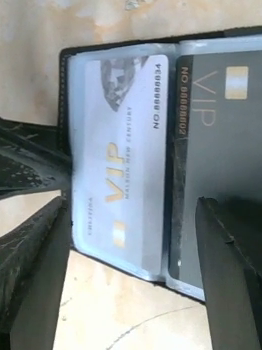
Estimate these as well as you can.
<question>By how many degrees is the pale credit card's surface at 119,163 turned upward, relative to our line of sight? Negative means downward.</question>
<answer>-5</answer>
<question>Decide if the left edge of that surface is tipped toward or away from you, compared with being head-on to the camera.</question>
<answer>away from me</answer>
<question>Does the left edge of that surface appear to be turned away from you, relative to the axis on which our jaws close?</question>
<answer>yes</answer>
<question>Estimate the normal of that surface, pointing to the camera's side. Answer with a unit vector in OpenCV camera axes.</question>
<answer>[-0.73, 0.08, -0.68]</answer>
